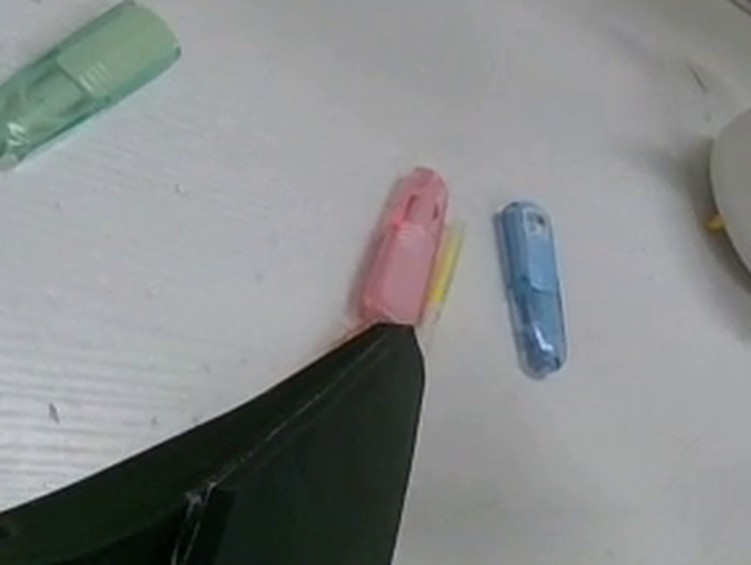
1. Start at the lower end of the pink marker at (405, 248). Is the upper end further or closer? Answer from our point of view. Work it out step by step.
Ends: upper (429, 169); lower (381, 327)
Axis, lower to upper (right, down, forward): x=0.22, y=-0.72, z=0.66
Result: Further.
